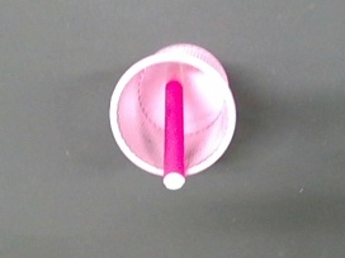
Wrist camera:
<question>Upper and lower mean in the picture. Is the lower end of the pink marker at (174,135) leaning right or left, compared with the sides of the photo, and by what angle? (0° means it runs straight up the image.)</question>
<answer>Right by 1°</answer>
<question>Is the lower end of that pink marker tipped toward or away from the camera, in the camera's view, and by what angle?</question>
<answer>Toward by 39°</answer>
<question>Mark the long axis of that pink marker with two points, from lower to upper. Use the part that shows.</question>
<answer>(175,189) and (173,80)</answer>
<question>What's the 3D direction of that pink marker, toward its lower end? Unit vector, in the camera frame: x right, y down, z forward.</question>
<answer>(0.01, 0.77, -0.63)</answer>
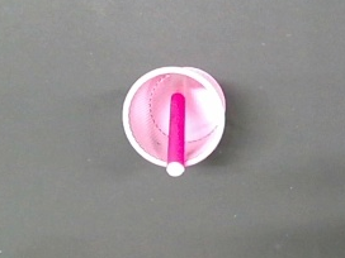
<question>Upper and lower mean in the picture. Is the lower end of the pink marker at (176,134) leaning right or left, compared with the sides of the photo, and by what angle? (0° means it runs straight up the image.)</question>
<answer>Left by 2°</answer>
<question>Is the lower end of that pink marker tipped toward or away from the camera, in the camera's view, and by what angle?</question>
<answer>Toward by 43°</answer>
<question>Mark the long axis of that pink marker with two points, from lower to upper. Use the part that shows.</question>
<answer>(175,176) and (177,92)</answer>
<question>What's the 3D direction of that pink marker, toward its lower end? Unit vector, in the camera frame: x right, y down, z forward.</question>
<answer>(-0.03, 0.73, -0.69)</answer>
